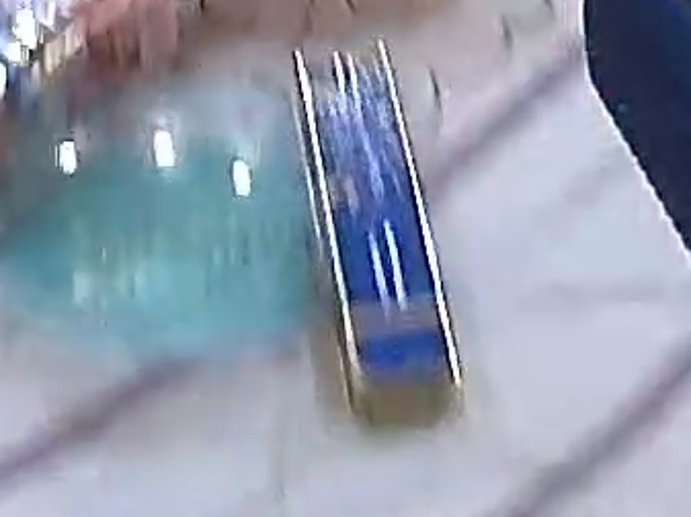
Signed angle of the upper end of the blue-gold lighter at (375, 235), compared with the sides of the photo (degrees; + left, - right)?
11
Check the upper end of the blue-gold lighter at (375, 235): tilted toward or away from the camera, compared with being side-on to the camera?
away from the camera
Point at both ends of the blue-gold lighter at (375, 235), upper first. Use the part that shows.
(335, 44) and (412, 424)
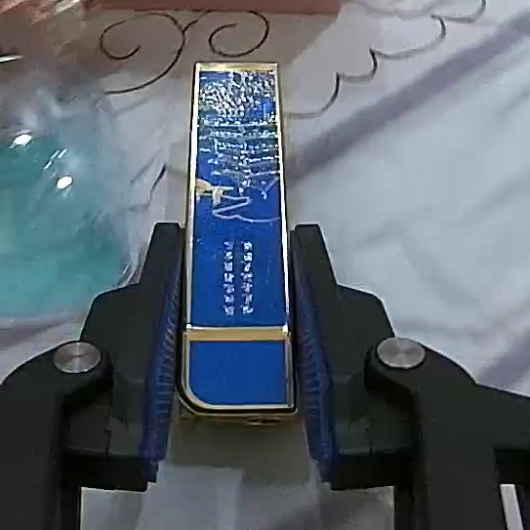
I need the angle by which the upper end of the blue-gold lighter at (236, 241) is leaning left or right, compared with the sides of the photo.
1 degree right
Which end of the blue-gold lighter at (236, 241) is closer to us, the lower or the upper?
the lower end
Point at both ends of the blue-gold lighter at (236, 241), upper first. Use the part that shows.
(238, 62) and (234, 419)
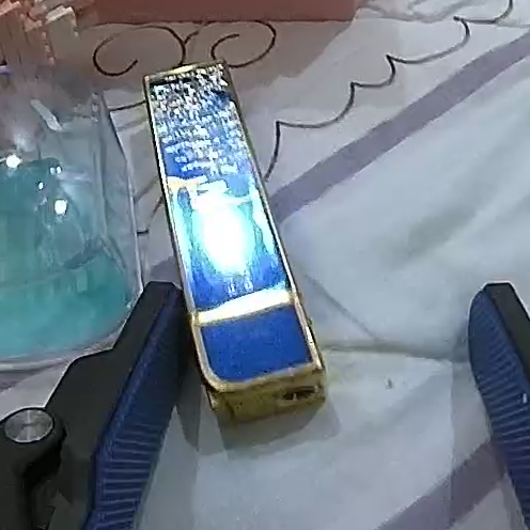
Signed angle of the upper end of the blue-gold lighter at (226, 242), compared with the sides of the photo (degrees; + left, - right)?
14
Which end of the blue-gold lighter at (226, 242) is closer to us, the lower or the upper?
the lower end
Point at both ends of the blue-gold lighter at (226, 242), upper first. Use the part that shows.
(185, 66) and (273, 415)
